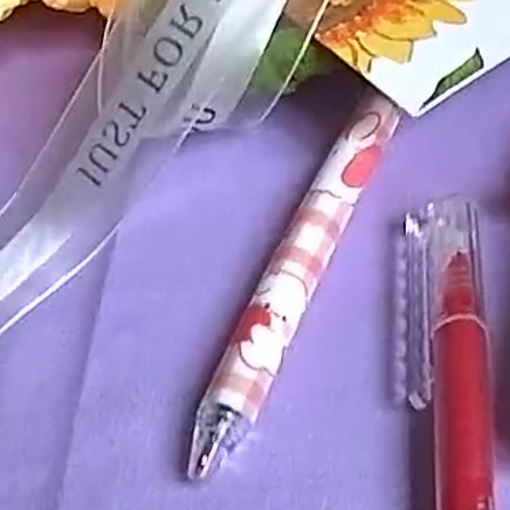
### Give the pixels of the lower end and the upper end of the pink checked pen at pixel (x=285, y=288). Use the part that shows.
(x=198, y=483) and (x=383, y=99)

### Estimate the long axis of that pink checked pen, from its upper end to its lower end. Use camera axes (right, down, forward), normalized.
[-0.39, 0.77, -0.49]

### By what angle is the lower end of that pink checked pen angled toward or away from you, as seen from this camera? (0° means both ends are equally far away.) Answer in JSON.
{"direction": "toward", "degrees": 31}

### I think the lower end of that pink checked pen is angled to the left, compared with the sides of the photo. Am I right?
yes

